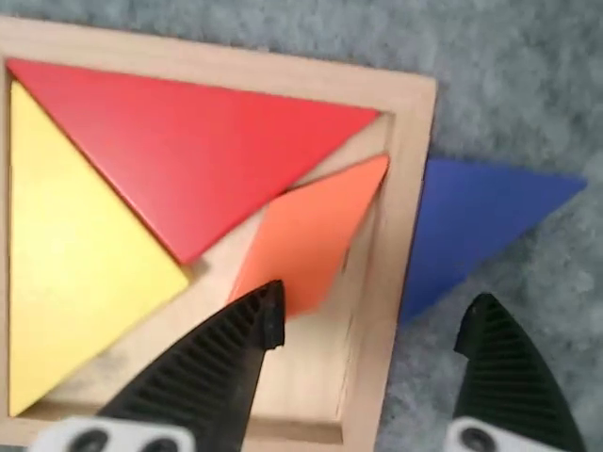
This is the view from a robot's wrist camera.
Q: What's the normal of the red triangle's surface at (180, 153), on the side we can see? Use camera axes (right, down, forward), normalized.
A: x=0.03, y=0.23, z=-0.97
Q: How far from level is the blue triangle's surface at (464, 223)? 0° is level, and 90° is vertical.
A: 1°.
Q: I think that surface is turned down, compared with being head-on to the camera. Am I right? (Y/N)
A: Y
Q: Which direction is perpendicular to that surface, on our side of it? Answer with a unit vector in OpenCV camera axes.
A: x=0.05, y=0.19, z=-0.98
